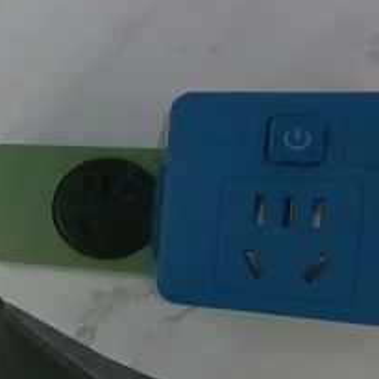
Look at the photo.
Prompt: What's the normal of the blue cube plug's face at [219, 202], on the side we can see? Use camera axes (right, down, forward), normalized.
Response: [0.10, -0.12, -0.99]

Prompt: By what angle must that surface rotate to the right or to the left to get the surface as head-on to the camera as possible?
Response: Turn it 8° left

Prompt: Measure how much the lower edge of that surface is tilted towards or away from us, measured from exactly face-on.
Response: 6° towards

